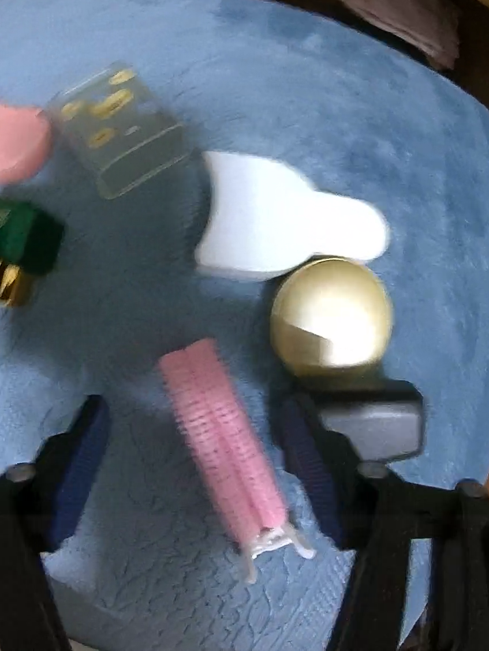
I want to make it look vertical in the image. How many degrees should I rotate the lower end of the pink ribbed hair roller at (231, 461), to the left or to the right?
turn it left by 23 degrees

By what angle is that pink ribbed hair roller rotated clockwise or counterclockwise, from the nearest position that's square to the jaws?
CCW by 24 degrees

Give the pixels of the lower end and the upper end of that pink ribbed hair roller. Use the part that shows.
(280, 572) and (183, 346)

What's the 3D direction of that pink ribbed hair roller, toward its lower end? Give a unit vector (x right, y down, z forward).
(0.39, 0.92, -0.06)

